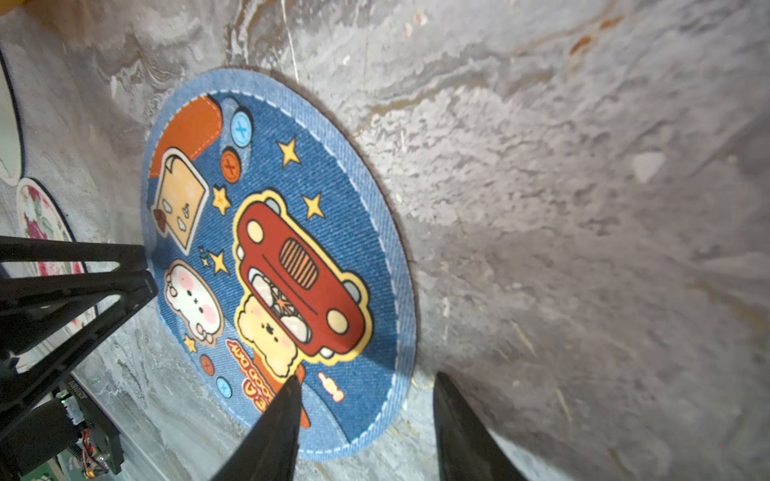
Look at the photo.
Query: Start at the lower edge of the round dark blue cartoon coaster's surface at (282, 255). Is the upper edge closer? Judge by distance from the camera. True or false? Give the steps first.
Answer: Normal (right, down, forward): [-0.42, 0.24, -0.87]
Result: True
